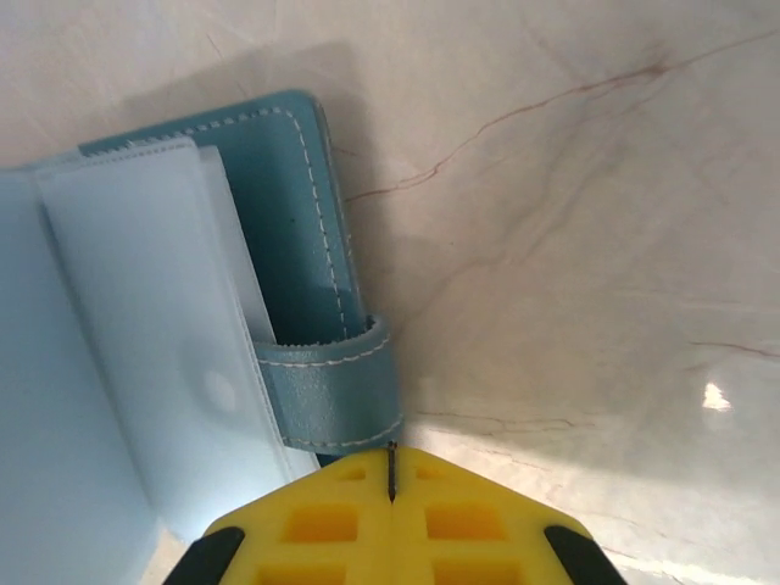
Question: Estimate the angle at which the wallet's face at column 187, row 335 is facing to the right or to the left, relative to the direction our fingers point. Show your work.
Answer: Normal (right, down, forward): [-0.39, 0.33, -0.86]
Fingers: [-0.01, -0.44, 0.90]
Result: To the left by 23 deg.

